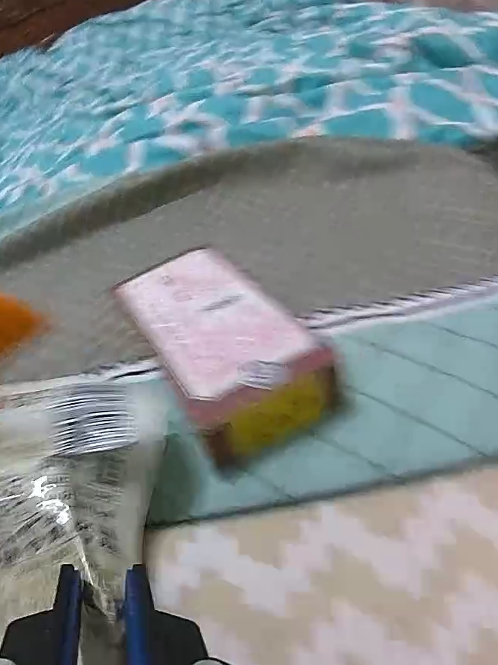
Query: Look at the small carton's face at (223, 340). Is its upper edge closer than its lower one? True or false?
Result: false
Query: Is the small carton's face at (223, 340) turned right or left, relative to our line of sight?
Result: left
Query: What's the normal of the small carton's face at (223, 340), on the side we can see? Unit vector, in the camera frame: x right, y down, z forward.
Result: x=-0.23, y=-0.75, z=-0.62
